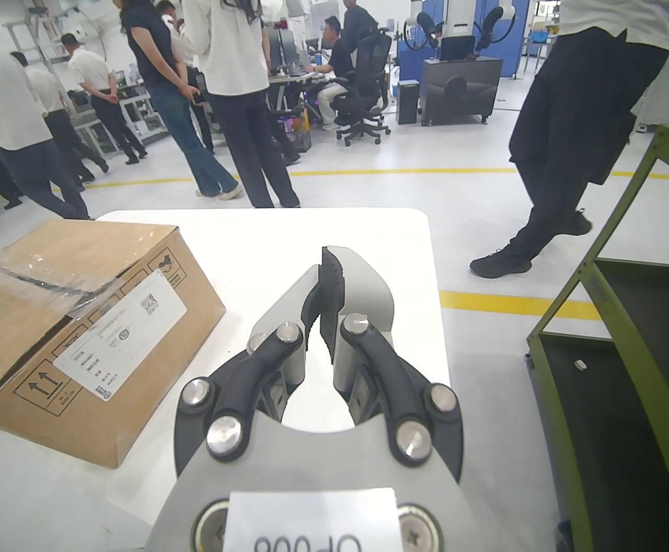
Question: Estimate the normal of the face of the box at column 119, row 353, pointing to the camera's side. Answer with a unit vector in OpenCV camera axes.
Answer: [0.96, 0.12, -0.26]

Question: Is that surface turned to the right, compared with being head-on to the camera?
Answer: Yep.

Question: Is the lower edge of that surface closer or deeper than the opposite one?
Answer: Deeper.

